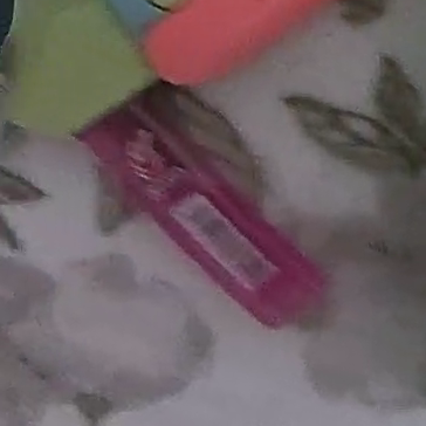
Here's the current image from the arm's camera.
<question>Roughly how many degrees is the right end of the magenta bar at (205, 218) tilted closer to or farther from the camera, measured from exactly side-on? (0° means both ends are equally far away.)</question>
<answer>farther by 6 degrees</answer>
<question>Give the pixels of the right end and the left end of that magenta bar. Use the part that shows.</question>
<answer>(312, 313) and (104, 115)</answer>
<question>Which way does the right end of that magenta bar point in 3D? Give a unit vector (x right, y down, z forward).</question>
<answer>[0.69, 0.72, 0.10]</answer>
